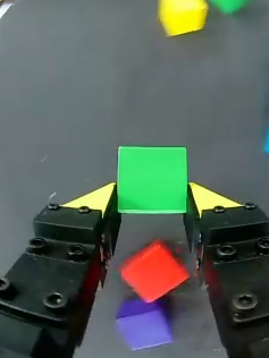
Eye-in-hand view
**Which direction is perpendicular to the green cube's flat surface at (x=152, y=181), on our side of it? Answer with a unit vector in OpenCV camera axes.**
x=-0.08, y=-0.09, z=-0.99

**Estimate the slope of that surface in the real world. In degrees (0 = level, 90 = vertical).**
2°

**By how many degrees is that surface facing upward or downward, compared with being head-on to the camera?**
4° up

